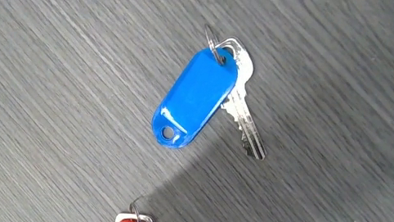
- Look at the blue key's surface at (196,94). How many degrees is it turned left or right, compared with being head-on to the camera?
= left by 14 degrees
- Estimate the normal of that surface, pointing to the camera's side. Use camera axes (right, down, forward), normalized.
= x=-0.24, y=0.05, z=-0.97
